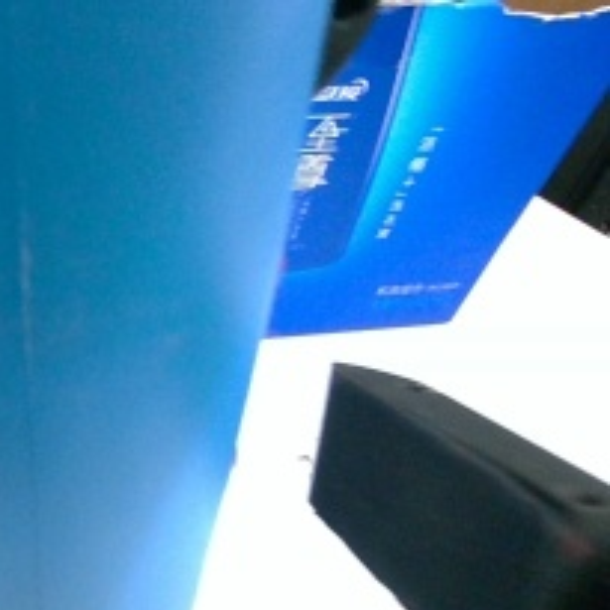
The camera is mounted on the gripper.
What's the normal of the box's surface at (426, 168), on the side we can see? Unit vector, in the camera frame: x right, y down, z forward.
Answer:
(0.48, 0.61, -0.64)
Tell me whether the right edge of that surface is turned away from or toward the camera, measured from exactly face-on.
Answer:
away
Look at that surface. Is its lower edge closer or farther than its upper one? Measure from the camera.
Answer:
farther
